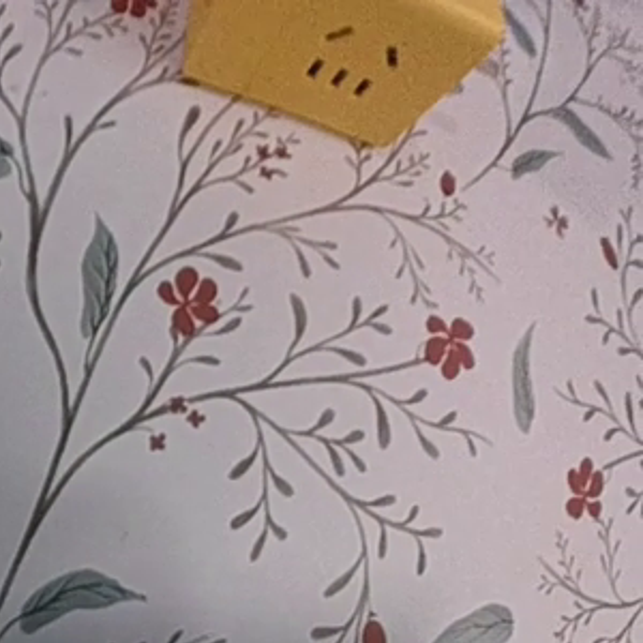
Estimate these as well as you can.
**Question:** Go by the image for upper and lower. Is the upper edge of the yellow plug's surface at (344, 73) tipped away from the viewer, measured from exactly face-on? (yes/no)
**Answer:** no

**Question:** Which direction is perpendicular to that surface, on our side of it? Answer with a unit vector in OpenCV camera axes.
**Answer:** x=-0.14, y=0.92, z=-0.35

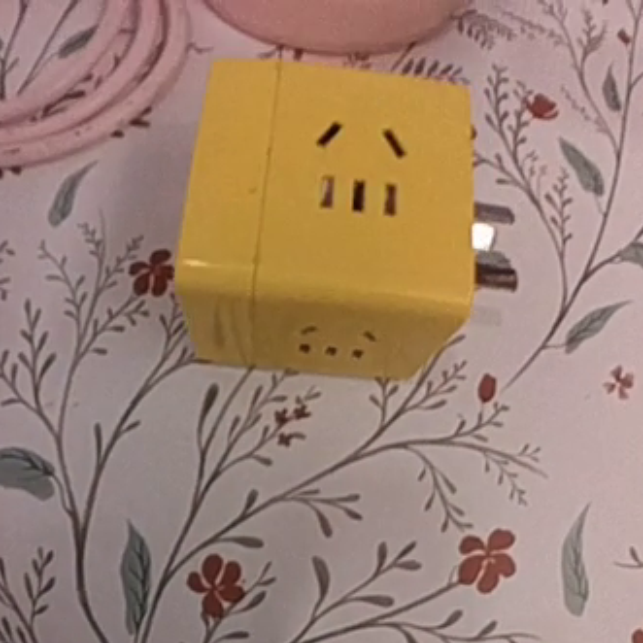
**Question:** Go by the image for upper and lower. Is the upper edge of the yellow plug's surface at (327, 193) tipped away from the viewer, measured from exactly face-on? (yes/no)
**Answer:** yes

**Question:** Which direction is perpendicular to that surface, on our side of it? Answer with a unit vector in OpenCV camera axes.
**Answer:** x=0.10, y=-0.31, z=-0.94

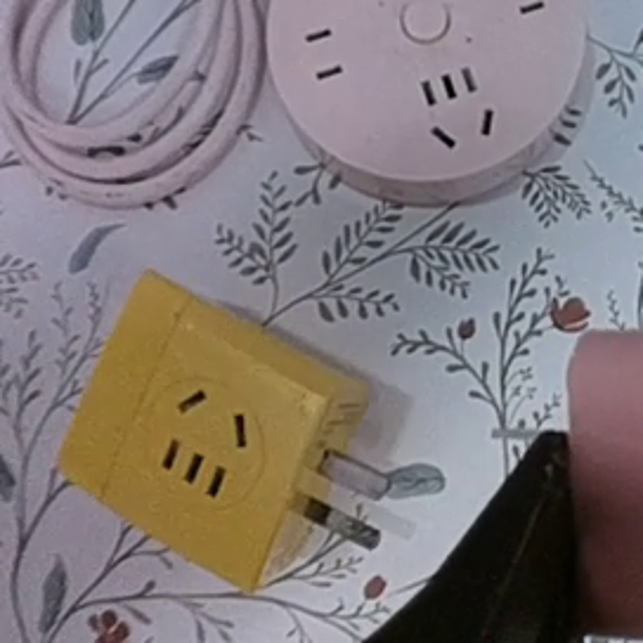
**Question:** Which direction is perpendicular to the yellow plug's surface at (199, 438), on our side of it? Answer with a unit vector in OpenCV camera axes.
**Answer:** x=-0.19, y=-0.09, z=-0.98

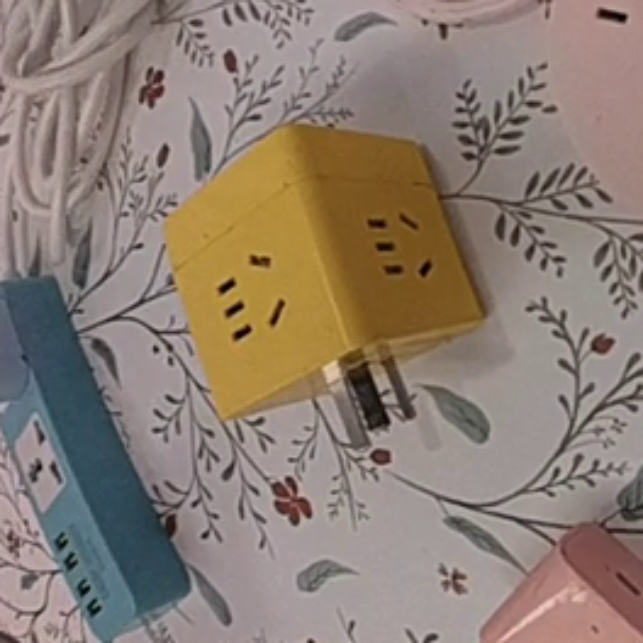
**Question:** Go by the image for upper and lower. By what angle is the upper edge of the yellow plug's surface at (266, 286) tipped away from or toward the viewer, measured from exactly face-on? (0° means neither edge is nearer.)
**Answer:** toward the viewer by 5°

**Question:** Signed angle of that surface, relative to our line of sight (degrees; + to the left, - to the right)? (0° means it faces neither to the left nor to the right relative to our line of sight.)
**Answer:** 45

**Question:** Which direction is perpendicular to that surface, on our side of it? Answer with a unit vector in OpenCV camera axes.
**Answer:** x=-0.66, y=0.09, z=-0.75

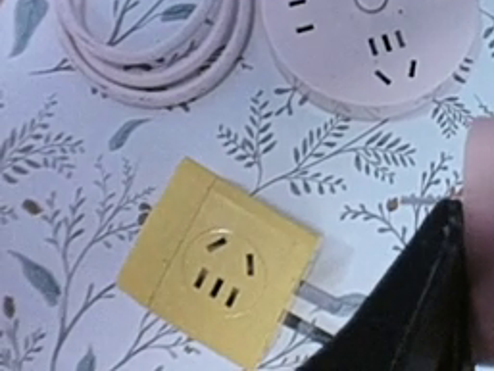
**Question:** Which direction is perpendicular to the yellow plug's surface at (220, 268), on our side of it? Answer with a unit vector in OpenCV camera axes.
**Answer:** x=-0.16, y=-0.10, z=-0.98

